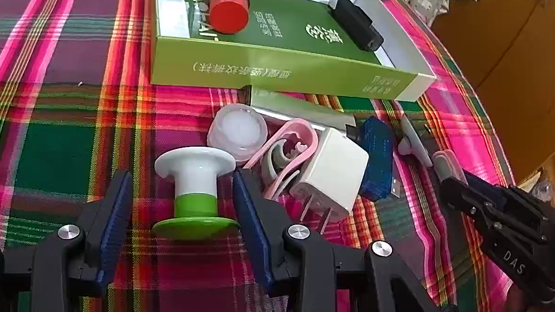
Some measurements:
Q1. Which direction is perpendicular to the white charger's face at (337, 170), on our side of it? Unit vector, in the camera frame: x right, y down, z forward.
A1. (0.41, -0.41, -0.81)

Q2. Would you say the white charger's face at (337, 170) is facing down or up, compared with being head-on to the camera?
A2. up

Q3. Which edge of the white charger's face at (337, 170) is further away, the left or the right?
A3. the right edge

